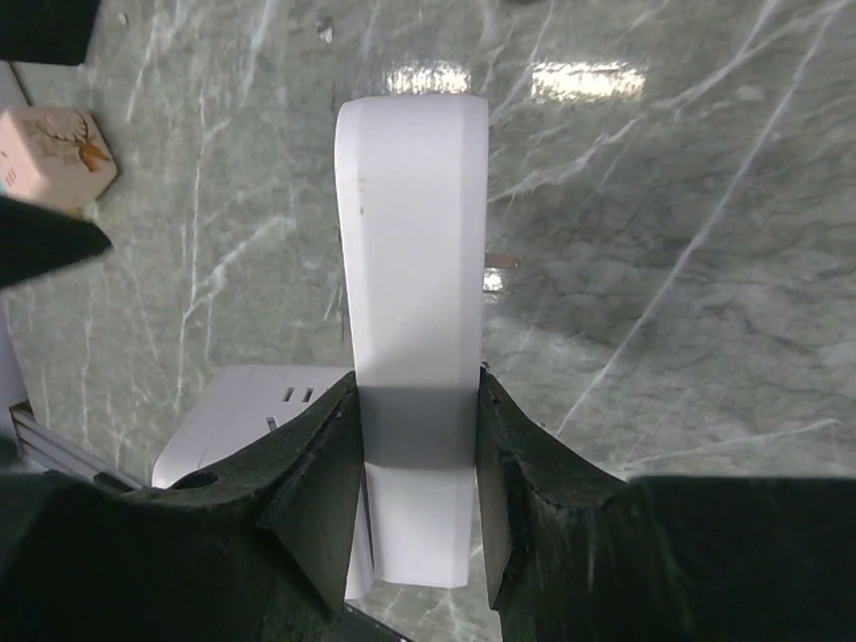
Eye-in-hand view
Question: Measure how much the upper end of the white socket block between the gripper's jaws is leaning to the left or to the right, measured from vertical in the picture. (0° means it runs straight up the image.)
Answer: 3 degrees left.

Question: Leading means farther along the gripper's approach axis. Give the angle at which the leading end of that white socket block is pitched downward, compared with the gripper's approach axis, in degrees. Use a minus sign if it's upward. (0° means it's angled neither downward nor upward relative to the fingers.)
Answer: -68

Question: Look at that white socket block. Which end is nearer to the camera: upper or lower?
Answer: Upper.

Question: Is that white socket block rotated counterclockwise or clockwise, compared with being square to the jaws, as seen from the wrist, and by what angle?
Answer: 2 degrees CCW.

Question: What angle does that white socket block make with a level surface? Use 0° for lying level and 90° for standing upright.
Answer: 8 degrees.

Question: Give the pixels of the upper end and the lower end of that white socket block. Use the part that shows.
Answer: x=402, y=96 and x=431, y=587

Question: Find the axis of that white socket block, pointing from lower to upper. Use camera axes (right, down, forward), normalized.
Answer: (-0.04, -0.88, -0.48)

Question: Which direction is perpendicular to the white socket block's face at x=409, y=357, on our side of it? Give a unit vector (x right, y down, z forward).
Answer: (-0.10, 0.48, -0.87)

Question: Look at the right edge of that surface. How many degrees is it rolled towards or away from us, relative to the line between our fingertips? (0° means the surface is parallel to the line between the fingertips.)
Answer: 4 degrees towards.

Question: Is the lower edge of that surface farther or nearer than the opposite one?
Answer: Farther.

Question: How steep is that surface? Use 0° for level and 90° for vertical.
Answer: 26 degrees.

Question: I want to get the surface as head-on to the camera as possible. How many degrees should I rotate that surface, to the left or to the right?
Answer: Turn it 9 degrees right.

